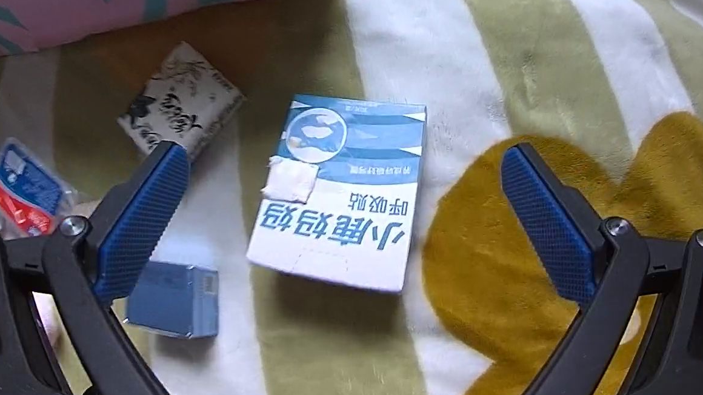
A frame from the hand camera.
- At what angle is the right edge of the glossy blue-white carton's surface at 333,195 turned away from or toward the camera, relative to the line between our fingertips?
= 9 degrees toward.
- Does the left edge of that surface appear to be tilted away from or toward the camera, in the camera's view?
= Away.
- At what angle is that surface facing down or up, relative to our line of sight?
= 17 degrees up.
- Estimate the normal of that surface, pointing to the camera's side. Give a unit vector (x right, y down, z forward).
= (-0.14, -0.28, -0.95)
